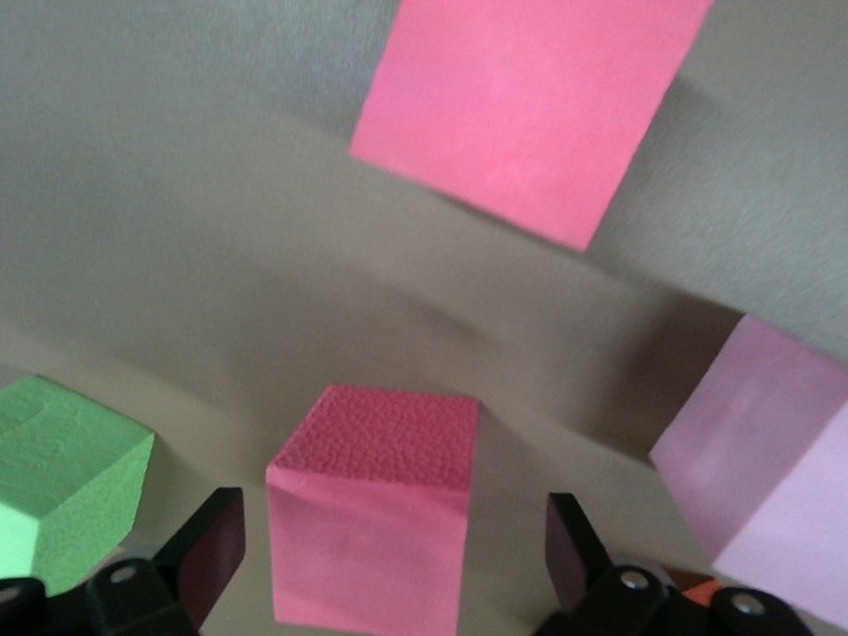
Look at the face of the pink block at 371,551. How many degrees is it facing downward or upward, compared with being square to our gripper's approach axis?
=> 12 degrees down
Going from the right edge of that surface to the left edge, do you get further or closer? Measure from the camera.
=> further
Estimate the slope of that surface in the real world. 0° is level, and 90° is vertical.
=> 1 degree
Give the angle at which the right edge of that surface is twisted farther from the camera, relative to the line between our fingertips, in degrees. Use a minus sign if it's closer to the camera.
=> -6
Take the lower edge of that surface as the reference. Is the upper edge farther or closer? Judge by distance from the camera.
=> closer
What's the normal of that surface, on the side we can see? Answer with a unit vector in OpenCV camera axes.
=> x=-0.11, y=0.28, z=-0.95
